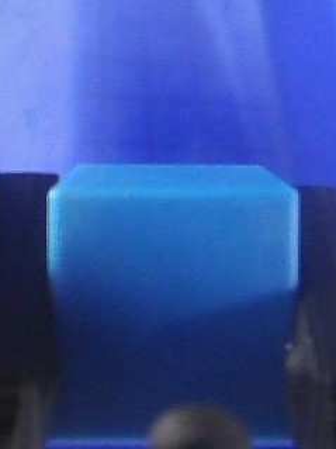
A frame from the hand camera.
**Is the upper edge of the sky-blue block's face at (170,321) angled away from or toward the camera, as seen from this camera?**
Toward.

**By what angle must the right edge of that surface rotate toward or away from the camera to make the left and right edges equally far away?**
Turn it toward the camera by 5 degrees.

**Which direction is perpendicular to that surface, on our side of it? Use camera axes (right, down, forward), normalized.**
[0.08, 0.31, -0.95]

